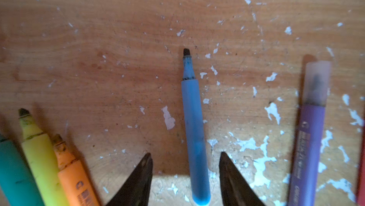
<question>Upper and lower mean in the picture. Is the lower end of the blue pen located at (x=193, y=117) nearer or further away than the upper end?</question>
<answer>further away</answer>
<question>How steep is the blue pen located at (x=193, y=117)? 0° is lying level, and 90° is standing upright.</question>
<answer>0°</answer>
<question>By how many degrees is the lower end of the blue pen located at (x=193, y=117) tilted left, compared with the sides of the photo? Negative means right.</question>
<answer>-5</answer>
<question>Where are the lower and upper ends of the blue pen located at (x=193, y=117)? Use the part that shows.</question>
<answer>(x=201, y=205) and (x=186, y=48)</answer>
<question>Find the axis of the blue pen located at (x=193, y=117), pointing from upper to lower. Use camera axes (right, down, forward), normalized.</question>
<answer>x=0.10, y=0.99, z=0.08</answer>
